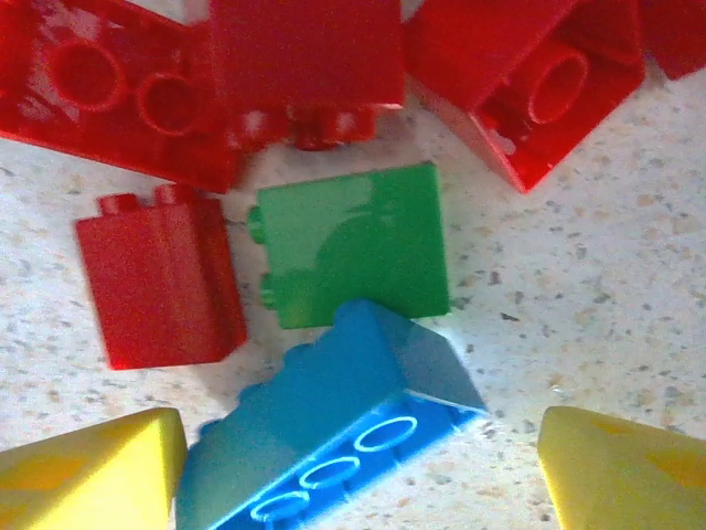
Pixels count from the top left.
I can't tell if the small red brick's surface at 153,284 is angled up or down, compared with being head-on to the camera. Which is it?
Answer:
Down
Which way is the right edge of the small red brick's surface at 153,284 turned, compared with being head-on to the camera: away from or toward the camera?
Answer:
Toward
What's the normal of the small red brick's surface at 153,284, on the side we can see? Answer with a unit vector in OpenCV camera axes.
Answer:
[-0.20, 0.18, -0.96]
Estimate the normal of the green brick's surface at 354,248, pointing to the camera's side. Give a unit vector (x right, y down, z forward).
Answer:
[-0.19, 0.18, -0.96]
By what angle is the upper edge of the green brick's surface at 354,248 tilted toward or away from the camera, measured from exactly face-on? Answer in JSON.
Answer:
{"direction": "toward", "degrees": 9}
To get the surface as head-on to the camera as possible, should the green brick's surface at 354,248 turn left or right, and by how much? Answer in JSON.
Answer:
{"turn": "right", "degrees": 11}
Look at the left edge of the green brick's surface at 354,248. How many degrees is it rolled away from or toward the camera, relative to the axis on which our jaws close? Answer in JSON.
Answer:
{"direction": "away", "degrees": 10}
